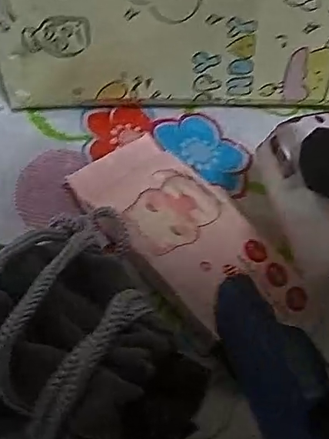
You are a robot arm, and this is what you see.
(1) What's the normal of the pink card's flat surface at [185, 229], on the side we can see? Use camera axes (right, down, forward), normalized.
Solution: [0.25, -0.58, -0.78]
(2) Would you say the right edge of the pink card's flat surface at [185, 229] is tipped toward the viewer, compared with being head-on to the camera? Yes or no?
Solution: No.
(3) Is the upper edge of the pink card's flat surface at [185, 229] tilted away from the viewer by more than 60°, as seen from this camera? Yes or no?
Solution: No.
